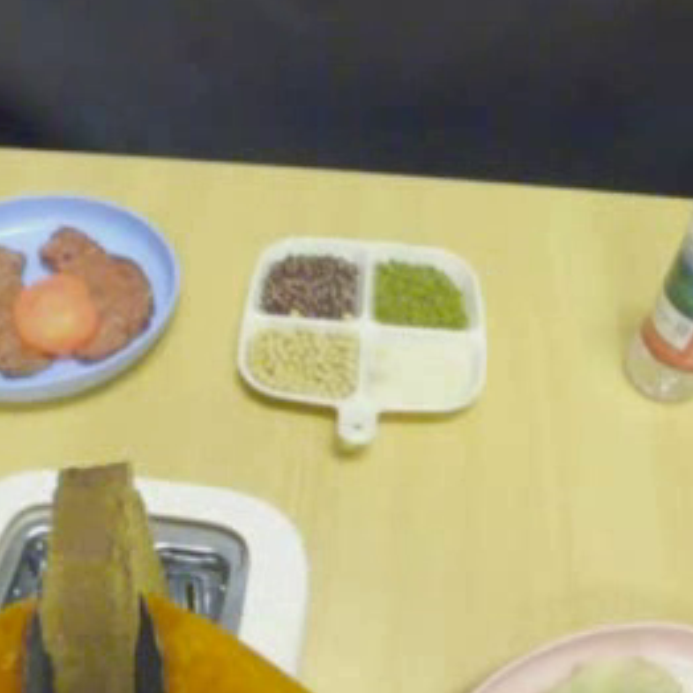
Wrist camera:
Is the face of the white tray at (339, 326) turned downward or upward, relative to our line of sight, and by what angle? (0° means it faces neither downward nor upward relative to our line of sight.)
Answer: Up by 43°.
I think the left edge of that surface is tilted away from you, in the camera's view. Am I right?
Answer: No.
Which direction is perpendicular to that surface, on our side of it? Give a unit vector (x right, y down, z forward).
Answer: [0.13, -0.66, -0.74]
